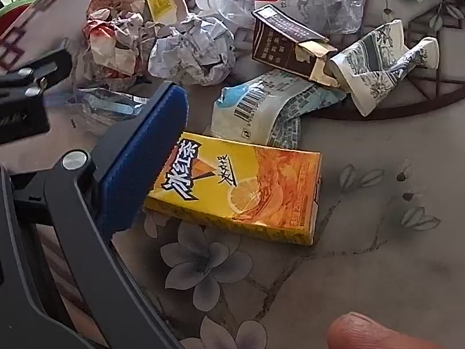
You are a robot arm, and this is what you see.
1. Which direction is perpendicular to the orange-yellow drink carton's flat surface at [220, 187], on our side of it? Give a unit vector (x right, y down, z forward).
(-0.19, -0.39, -0.90)
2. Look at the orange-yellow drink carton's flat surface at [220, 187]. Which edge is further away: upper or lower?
Upper
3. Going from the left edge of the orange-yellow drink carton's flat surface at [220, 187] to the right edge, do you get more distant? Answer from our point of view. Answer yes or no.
No
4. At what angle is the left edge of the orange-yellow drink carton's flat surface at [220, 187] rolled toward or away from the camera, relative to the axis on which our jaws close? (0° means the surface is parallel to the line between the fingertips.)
Toward by 1 deg
